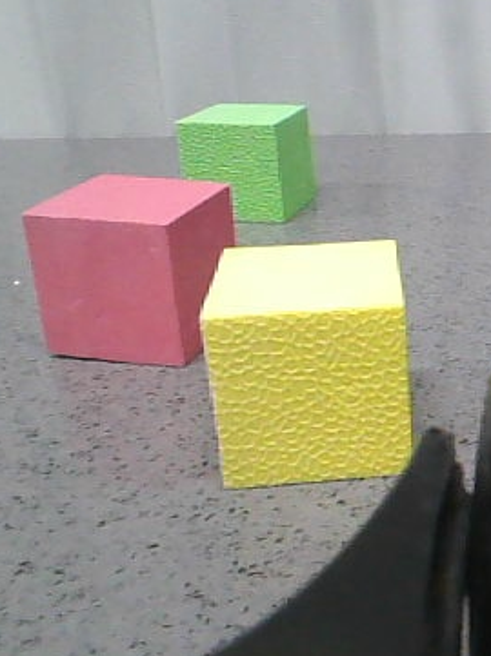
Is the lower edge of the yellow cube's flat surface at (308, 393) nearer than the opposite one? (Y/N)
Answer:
N
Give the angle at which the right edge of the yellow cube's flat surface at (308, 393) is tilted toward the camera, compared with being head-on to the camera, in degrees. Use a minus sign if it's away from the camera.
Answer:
2
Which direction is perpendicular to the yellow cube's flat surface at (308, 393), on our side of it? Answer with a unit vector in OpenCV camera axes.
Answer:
[-0.09, 0.40, -0.91]
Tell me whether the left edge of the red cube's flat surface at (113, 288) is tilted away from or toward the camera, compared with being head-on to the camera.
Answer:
away
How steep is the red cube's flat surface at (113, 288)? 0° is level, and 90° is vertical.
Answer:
90°
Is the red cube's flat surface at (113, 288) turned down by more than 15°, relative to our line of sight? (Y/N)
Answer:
Y
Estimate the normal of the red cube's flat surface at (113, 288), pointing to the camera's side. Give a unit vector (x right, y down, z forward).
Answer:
[-0.39, 0.41, -0.82]
